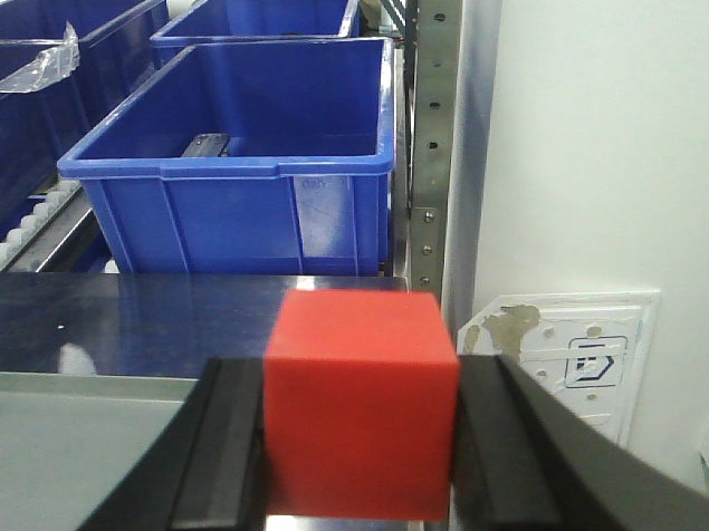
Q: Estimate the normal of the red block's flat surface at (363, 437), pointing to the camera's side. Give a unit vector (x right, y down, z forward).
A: x=0.05, y=0.48, z=-0.88
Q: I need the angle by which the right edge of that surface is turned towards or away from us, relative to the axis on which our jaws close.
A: Away from us by 3°.
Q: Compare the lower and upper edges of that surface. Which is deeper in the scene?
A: The lower edge.
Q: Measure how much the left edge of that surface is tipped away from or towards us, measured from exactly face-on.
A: Towards us by 5°.
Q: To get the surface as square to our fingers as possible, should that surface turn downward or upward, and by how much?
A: Turn it upward by 5°.
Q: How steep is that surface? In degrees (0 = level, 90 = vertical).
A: 89°.
